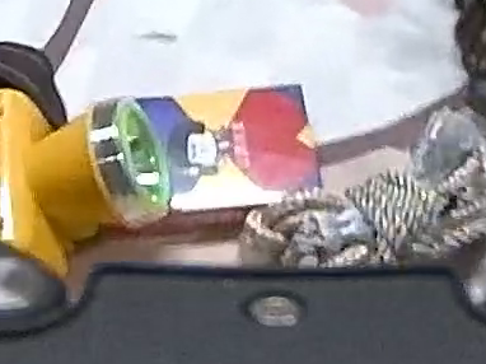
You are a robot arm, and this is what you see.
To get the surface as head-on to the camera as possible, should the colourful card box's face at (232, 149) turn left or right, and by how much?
turn it right by 2 deg
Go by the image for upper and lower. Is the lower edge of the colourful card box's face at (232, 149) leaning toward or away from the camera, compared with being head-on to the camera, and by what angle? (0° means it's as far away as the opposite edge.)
toward by 33 deg
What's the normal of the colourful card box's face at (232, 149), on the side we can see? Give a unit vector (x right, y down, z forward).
(-0.01, -0.52, -0.86)
